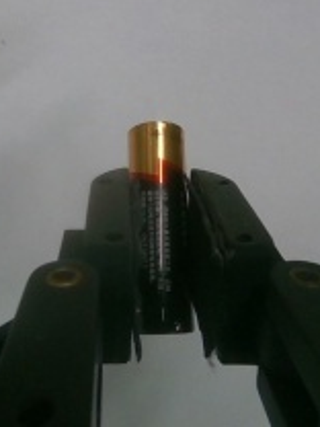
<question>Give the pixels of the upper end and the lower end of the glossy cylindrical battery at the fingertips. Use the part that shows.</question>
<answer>x=156, y=121 and x=165, y=333</answer>
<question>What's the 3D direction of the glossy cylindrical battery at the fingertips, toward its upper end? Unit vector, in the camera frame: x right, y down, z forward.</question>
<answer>(-0.04, -0.99, 0.10)</answer>
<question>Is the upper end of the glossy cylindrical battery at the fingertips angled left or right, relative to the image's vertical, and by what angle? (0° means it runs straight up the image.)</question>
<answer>Left by 2°.</answer>
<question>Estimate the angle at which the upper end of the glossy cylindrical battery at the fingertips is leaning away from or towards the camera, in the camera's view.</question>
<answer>Away by 4°.</answer>
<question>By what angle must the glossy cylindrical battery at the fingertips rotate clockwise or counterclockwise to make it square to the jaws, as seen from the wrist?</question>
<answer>Turn it clockwise by 2°.</answer>
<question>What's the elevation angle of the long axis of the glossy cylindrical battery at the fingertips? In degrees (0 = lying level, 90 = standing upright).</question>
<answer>12°.</answer>
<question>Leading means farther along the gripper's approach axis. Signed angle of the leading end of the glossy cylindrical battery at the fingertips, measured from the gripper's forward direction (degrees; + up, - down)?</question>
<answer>62</answer>
